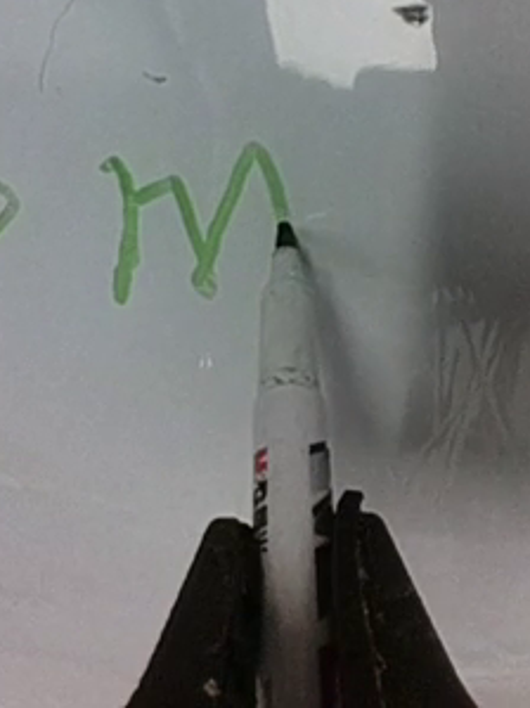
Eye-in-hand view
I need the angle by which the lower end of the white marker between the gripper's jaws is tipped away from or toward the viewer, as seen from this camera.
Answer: 50 deg toward
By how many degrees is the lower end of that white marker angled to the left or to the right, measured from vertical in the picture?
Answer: 1 deg right
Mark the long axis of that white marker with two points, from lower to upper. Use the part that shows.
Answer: <294, 707> and <288, 223>
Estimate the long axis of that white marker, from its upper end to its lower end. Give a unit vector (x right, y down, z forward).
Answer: x=-0.02, y=0.61, z=-0.80
